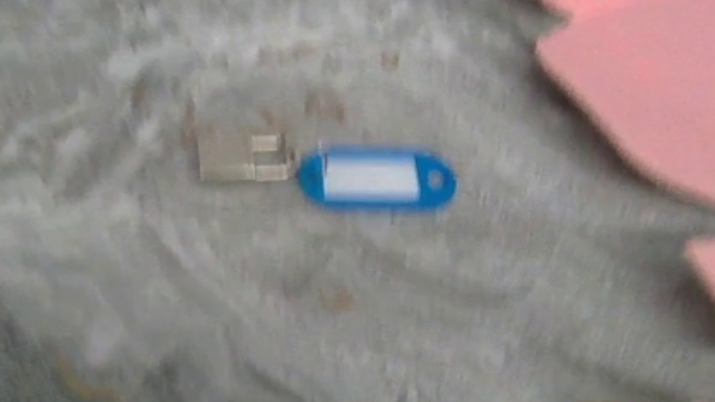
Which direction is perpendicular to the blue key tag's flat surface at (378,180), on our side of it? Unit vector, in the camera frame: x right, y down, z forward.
(0.16, -0.53, -0.83)
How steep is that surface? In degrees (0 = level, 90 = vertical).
3°
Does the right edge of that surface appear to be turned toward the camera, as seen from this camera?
no
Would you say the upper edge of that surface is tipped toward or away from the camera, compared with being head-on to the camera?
away from the camera
